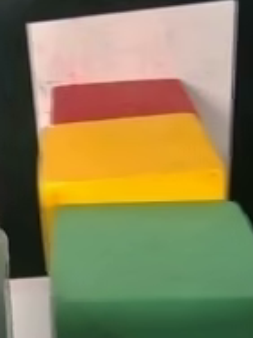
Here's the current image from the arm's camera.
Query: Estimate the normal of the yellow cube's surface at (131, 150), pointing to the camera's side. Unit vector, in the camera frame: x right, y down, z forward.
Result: [-0.02, -0.92, -0.39]
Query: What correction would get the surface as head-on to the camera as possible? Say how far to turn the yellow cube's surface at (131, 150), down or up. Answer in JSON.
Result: {"turn": "down", "degrees": 69}
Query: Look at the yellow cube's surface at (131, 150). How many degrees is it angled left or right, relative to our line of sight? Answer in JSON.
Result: {"direction": "left", "degrees": 3}
